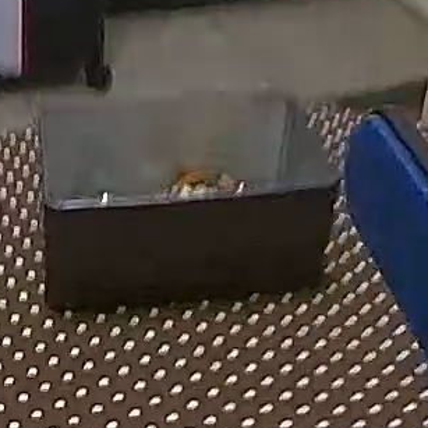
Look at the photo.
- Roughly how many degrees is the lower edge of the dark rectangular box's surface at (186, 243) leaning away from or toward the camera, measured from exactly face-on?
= 40 degrees away from the camera
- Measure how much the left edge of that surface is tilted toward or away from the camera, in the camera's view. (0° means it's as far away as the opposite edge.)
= 14 degrees toward the camera
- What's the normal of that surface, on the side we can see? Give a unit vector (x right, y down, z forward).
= [0.22, 0.60, -0.77]
